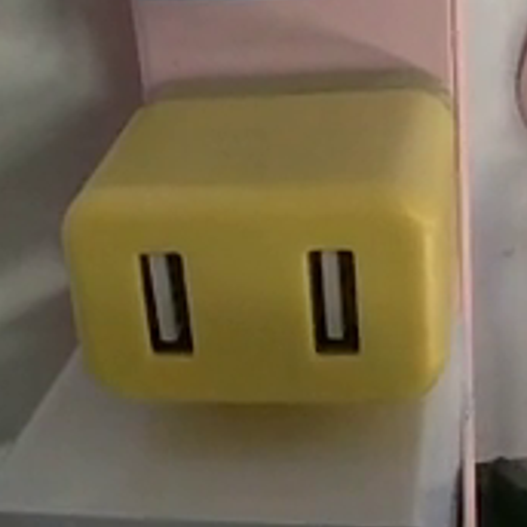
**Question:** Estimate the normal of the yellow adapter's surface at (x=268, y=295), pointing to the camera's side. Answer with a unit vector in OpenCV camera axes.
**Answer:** x=-0.17, y=0.37, z=-0.91

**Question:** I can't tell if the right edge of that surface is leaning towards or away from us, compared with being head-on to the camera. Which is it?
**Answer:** towards

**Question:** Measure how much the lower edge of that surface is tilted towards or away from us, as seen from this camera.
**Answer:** away by 24°

